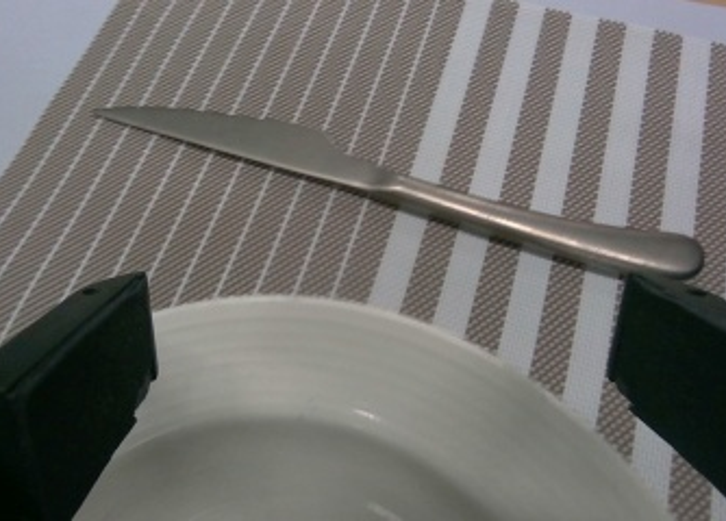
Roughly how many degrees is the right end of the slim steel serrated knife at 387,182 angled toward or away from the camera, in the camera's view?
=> 12° toward
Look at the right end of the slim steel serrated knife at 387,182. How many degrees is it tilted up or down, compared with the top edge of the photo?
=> 17° down
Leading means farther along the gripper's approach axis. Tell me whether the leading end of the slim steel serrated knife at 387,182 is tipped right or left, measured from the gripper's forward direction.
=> left
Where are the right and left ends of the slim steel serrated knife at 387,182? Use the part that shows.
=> 694,280 and 100,93
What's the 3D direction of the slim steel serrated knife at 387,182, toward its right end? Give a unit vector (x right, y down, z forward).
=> [0.93, 0.33, -0.14]
